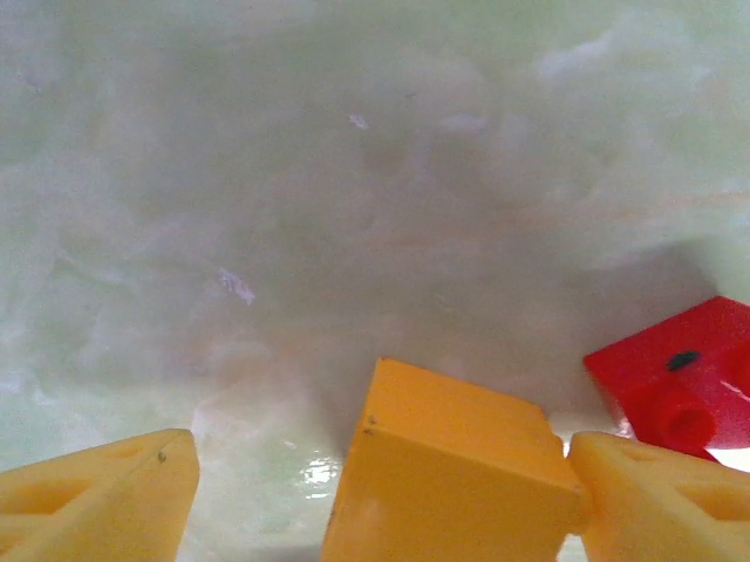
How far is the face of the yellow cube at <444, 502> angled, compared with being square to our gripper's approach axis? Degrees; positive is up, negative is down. 18
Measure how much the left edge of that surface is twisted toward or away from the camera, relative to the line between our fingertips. Away by 5 deg.
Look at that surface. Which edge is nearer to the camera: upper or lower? Upper.
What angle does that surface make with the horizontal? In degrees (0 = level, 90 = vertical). 1 deg.
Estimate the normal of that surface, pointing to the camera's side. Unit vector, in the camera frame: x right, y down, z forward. [-0.10, 0.19, -0.98]
